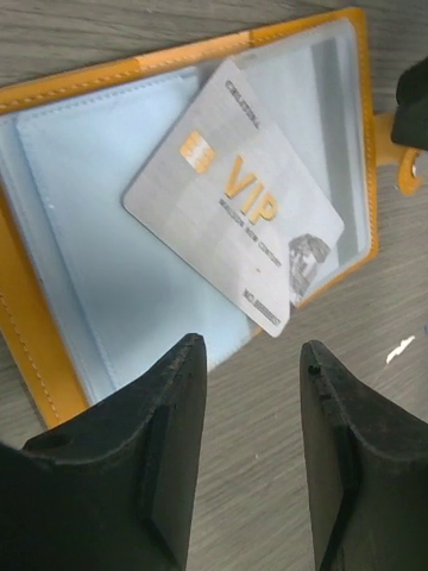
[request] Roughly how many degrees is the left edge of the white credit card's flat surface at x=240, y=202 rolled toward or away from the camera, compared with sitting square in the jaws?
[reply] 43° toward
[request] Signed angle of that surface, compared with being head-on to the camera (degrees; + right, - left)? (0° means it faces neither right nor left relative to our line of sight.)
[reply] 42
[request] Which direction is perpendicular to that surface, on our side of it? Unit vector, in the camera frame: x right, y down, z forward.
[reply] [0.62, 0.26, -0.74]
